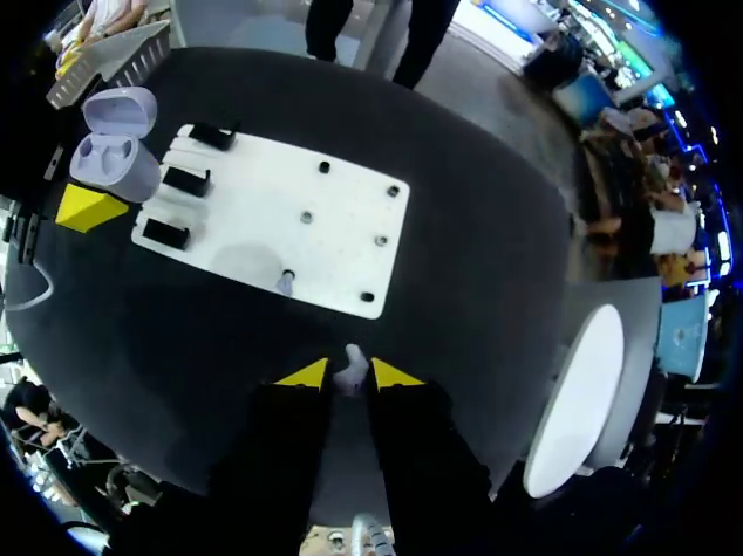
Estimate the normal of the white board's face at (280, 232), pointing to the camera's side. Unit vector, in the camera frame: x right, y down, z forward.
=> (0.27, -0.05, -0.96)
